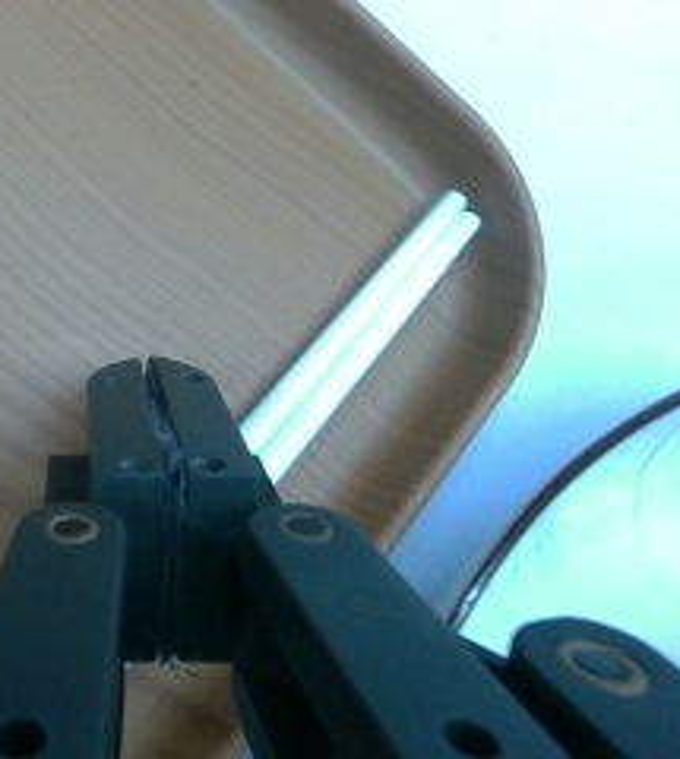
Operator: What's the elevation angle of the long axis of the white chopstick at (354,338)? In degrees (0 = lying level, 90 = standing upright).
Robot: 1 deg.
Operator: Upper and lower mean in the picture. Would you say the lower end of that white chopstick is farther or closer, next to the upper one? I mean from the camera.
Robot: Closer.
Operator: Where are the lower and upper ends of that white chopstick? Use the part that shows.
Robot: (250,461) and (471,201)
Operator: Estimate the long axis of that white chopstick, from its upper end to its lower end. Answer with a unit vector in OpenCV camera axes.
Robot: x=-0.57, y=0.72, z=-0.39
